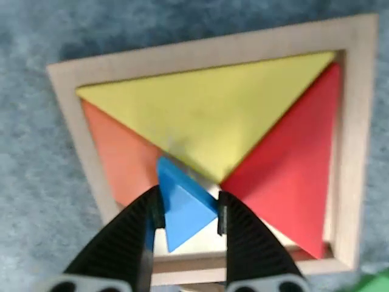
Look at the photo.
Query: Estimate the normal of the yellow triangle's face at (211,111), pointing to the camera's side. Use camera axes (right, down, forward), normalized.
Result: x=-0.05, y=0.41, z=-0.91
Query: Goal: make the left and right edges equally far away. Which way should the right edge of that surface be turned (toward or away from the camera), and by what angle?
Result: 0°
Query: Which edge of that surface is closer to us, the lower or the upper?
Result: the upper edge
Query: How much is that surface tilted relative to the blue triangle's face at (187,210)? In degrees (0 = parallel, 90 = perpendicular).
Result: 10°
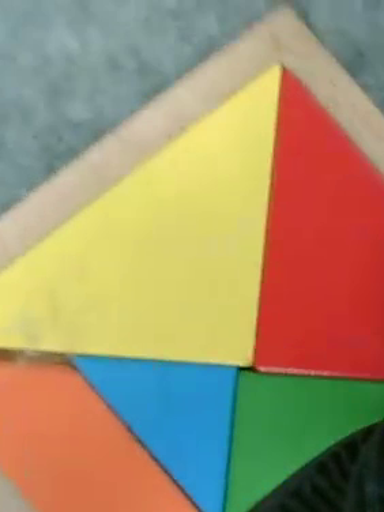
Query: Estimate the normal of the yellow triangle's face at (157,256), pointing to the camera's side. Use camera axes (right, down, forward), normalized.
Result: x=-0.32, y=-0.19, z=-0.93
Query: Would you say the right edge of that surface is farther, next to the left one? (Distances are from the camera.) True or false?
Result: false
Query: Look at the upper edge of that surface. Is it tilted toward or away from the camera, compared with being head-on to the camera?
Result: away from the camera
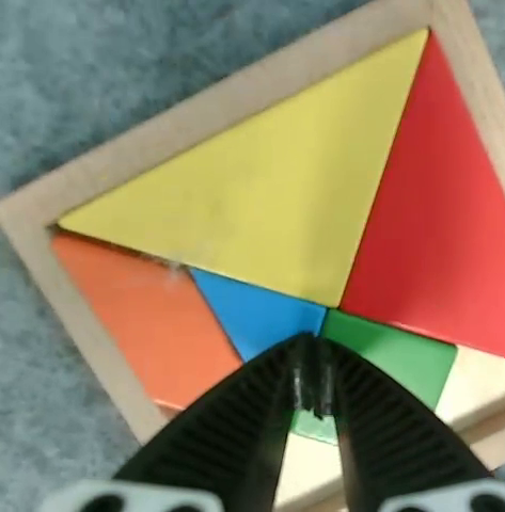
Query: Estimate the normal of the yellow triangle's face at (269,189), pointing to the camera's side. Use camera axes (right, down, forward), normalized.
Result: x=-0.14, y=0.18, z=-0.97
